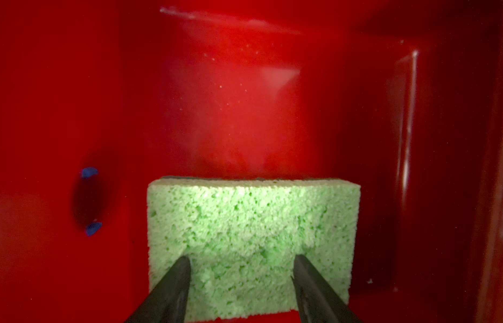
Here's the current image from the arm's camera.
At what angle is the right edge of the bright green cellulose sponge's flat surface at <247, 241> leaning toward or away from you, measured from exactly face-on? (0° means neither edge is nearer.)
11° away from me
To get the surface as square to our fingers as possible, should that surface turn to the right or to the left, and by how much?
Turn it 10° to the left
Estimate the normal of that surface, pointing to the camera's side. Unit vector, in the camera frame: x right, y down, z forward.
x=0.20, y=0.07, z=-0.98
